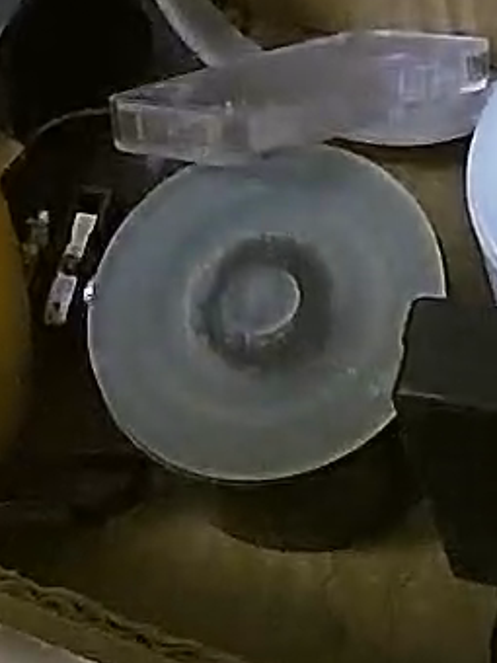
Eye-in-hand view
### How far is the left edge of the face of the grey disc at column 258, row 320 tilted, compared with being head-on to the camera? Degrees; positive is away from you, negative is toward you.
14

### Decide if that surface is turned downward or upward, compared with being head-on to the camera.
Up

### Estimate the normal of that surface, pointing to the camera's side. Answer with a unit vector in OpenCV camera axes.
(-0.23, -0.38, -0.89)

